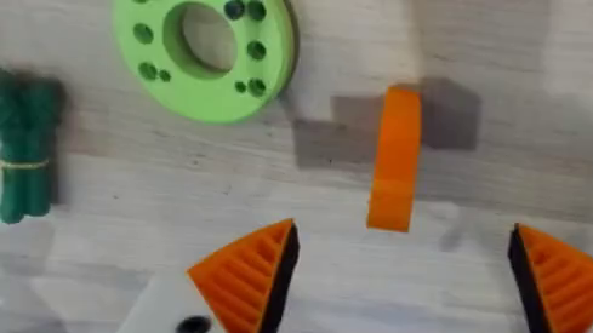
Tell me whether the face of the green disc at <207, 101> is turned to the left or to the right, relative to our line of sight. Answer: left
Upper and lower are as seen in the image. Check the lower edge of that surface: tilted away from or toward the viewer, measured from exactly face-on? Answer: away
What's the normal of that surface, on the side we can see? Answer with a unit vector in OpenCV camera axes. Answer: (-0.22, 0.40, -0.89)
